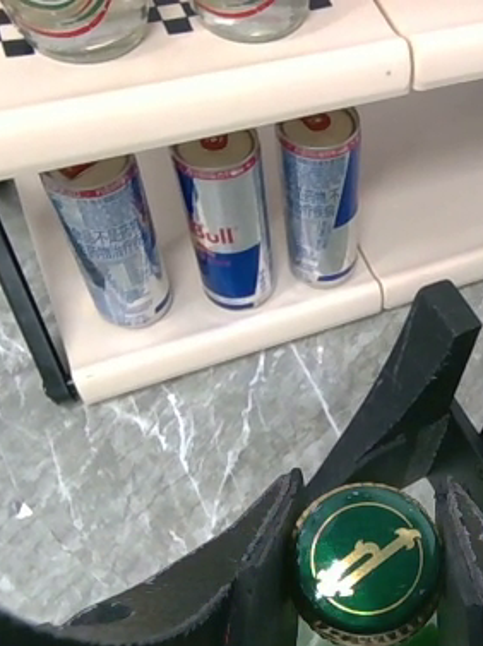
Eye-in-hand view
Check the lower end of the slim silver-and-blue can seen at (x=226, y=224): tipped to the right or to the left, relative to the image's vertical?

Right.

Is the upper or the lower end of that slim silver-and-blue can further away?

Lower.

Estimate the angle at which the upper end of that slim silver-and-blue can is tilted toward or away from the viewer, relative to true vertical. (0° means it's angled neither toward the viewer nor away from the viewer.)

Away by 4°.

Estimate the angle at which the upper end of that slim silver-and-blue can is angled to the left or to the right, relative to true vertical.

0°.

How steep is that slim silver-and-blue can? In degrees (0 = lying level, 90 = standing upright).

86°.

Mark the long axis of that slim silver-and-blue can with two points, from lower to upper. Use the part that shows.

(x=239, y=309) and (x=212, y=133)

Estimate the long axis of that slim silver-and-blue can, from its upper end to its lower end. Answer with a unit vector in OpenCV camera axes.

(0.09, 0.61, 0.79)

